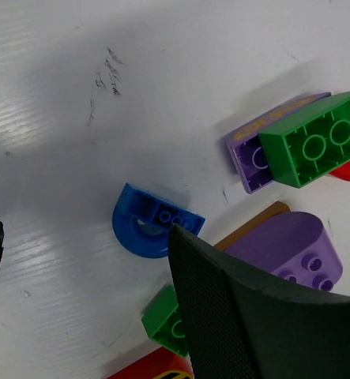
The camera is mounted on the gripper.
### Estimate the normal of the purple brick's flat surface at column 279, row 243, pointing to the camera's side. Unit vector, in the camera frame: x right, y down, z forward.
x=-0.52, y=-0.75, z=-0.41

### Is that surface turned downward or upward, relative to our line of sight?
up

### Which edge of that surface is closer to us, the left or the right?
right

